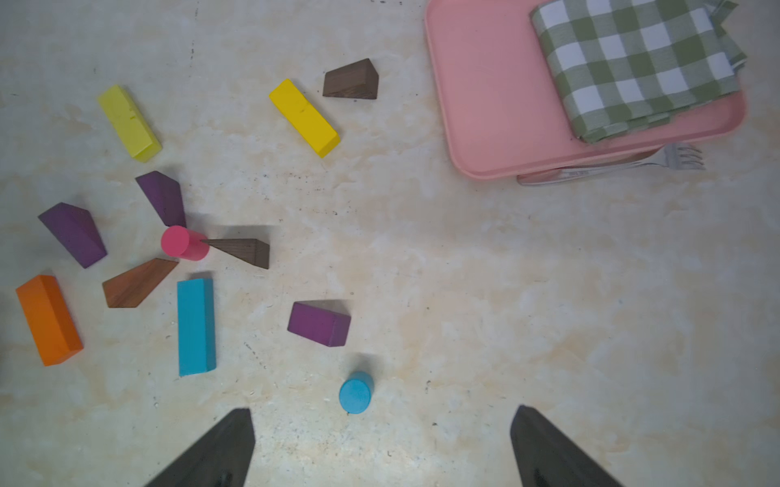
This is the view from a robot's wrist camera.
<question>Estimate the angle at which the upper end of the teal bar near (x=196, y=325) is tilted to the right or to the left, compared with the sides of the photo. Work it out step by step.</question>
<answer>Ends: upper (x=194, y=279); lower (x=198, y=373)
Result: 2° to the left.</answer>
